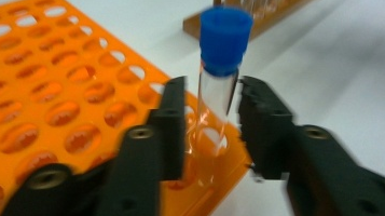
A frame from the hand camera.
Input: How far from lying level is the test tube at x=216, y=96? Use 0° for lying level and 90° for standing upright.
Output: 88°
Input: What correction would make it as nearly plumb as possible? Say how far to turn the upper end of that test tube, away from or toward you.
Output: turn it 2° toward me
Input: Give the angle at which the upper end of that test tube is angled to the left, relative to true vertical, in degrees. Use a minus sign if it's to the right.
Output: 1
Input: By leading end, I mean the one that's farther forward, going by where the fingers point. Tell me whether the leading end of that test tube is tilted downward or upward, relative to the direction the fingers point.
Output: down
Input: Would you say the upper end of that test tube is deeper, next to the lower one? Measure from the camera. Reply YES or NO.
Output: NO
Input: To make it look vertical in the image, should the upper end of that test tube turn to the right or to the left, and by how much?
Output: turn it 9° left
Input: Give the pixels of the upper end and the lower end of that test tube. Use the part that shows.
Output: x=229, y=7 and x=202, y=185
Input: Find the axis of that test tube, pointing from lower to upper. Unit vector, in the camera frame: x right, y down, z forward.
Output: (0.03, -0.66, -0.75)
